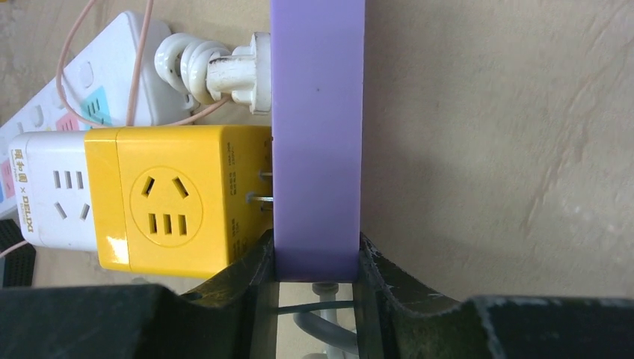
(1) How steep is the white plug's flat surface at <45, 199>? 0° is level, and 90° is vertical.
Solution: 18 degrees
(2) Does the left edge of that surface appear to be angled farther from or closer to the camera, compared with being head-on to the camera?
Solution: Farther from the camera
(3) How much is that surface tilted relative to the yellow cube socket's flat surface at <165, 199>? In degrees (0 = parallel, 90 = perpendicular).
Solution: 2 degrees
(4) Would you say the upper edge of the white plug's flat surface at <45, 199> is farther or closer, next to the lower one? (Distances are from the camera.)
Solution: Closer
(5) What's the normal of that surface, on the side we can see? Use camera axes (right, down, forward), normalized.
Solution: [-0.23, 0.19, -0.95]
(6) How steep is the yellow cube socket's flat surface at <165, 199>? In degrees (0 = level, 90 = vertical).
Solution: 18 degrees
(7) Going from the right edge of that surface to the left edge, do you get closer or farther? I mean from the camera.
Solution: Farther
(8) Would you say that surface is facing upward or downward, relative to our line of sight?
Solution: Downward
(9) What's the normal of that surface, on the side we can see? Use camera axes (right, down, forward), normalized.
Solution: [-0.22, 0.15, -0.96]
